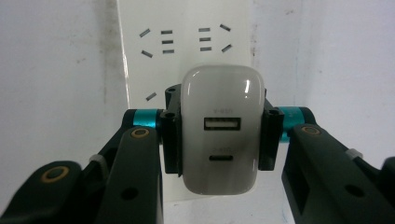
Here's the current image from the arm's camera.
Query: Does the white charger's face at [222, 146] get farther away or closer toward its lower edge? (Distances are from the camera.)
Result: farther away
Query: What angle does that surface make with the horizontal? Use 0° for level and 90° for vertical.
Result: 9 degrees
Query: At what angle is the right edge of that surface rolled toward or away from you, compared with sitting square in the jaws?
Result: toward by 2 degrees
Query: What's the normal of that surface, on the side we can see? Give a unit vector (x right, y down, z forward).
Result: (-0.03, 0.22, -0.98)
